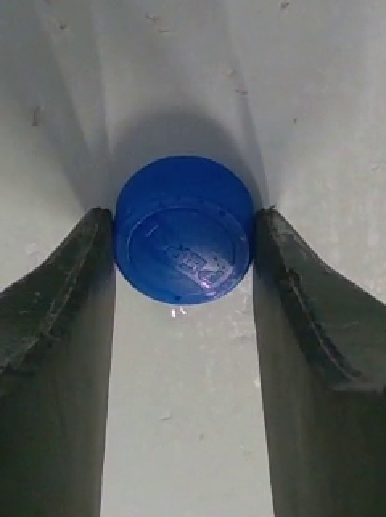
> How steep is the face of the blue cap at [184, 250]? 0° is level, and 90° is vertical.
5°
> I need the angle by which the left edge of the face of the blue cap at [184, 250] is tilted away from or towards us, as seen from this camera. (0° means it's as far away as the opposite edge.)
Towards by 1°
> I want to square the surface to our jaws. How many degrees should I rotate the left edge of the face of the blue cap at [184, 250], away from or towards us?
Turn it away from us by 1°
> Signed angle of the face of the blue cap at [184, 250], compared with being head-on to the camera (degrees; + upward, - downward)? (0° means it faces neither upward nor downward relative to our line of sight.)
-32
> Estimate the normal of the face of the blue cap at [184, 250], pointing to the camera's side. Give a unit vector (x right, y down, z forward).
x=0.02, y=0.54, z=-0.84
